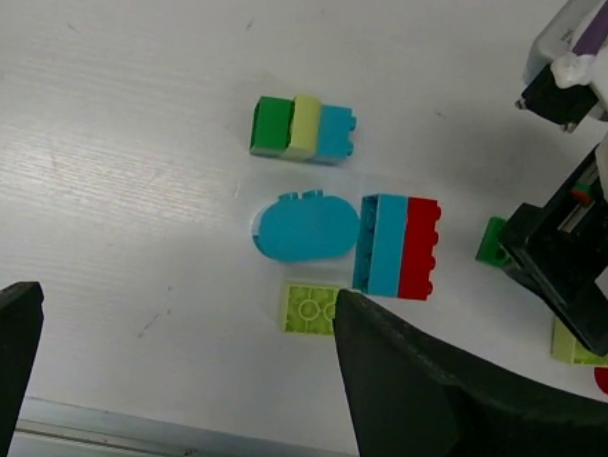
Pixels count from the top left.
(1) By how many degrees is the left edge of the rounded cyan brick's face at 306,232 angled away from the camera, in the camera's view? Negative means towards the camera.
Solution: -12
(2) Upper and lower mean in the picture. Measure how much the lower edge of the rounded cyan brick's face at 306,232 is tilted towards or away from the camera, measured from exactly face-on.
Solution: away by 2 degrees
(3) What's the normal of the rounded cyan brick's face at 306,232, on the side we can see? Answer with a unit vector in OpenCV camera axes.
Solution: x=0.20, y=0.03, z=-0.98
